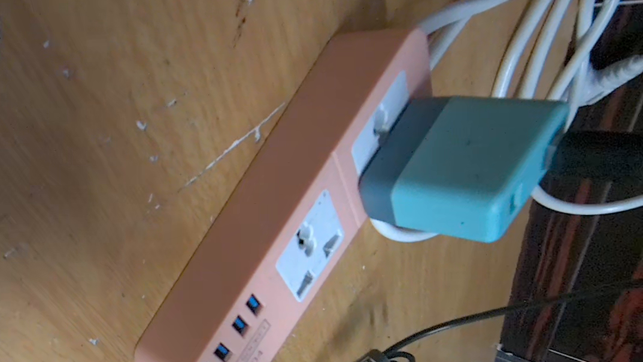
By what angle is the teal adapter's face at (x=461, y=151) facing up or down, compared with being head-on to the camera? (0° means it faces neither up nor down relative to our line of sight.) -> Up by 37 deg.
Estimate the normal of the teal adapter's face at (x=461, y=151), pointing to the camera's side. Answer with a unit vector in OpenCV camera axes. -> [-0.21, -0.58, -0.79]
